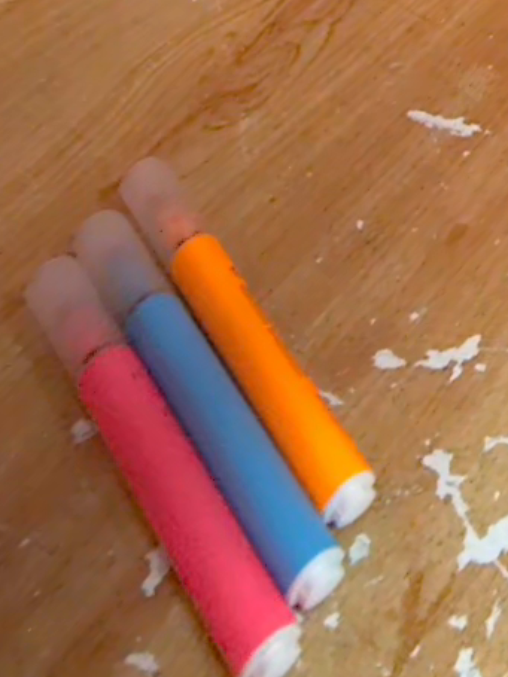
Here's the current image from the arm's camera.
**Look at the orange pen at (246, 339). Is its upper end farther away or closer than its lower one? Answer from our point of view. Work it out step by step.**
Ends: upper (133, 166); lower (360, 515)
Axis, lower to upper (right, down, forward): (-0.52, -0.71, 0.48)
Result: farther away

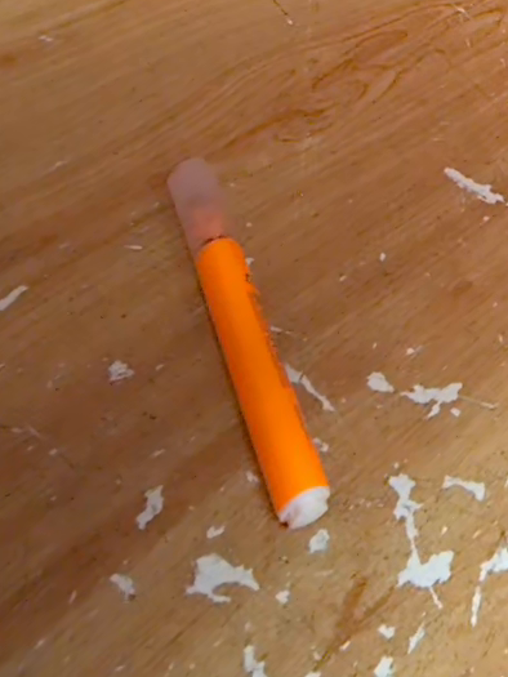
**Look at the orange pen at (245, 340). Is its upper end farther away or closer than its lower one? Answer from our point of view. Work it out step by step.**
Ends: upper (183, 160); lower (308, 524)
Axis, lower to upper (right, down, forward): (-0.32, -0.82, 0.47)
Result: farther away

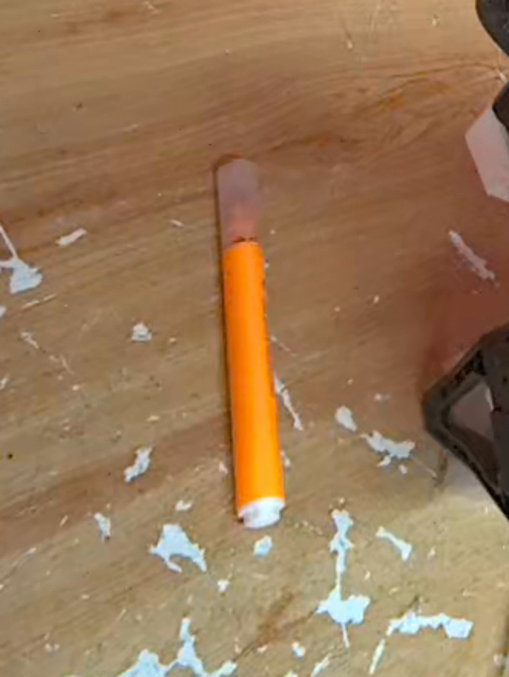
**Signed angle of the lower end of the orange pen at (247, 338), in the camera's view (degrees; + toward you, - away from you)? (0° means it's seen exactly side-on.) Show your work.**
Ends: lower (261, 528); upper (234, 159)
Axis, upper to lower (right, down, forward): (0.11, 0.91, -0.40)
Result: 24

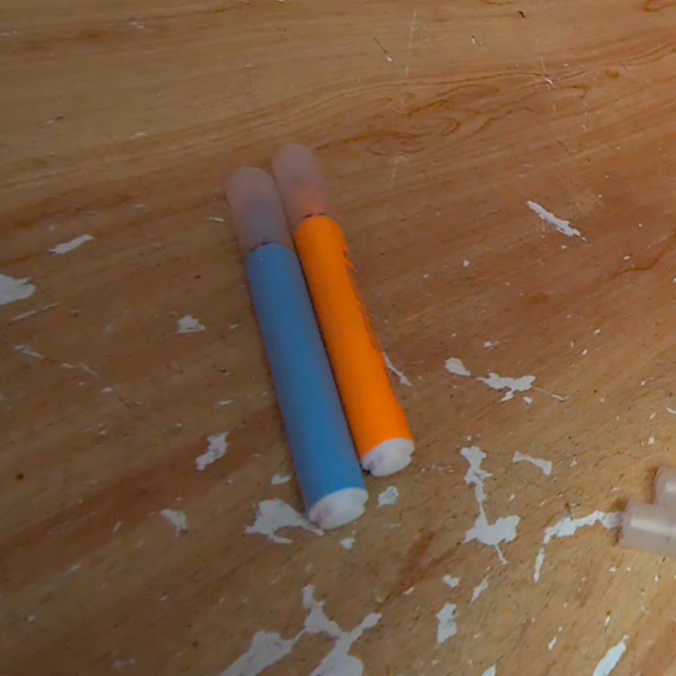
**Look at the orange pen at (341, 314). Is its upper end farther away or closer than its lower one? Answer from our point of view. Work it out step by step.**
Ends: upper (289, 145); lower (389, 474)
Axis, lower to upper (right, down, forward): (-0.23, -0.81, 0.54)
Result: farther away

